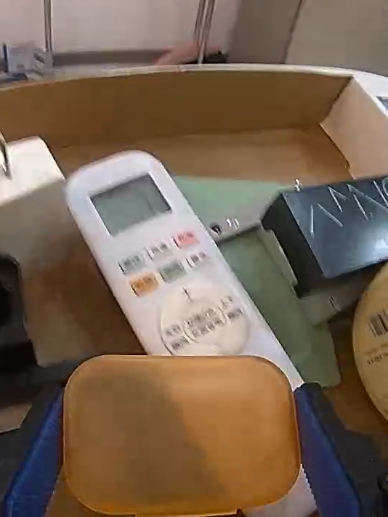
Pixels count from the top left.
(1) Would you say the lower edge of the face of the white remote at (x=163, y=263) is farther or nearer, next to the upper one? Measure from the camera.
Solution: Nearer.
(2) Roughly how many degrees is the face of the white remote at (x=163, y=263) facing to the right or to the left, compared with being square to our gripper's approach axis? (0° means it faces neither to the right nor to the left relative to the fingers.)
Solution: 6 deg to the right.
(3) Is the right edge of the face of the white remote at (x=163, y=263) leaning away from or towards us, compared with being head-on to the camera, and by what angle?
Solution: 4 deg away from us.
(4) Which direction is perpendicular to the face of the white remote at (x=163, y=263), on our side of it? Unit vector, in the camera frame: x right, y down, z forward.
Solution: [0.12, -0.43, -0.89]
